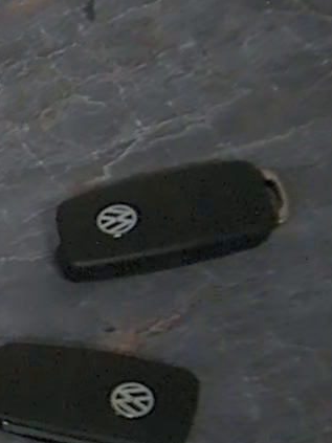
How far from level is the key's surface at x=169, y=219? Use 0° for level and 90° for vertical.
2°.
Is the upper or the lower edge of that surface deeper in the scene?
The upper edge.
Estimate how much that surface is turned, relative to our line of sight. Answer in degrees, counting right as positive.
13
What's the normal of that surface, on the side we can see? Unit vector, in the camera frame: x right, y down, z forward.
(0.19, -0.55, -0.81)
